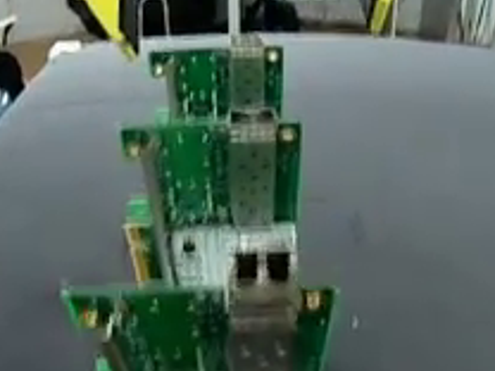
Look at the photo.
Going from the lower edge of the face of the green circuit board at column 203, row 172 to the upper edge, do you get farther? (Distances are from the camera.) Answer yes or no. No
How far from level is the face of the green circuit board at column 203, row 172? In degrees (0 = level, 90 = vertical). 87°
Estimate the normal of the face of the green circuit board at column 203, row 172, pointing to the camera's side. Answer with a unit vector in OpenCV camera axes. [0.02, 0.54, -0.84]
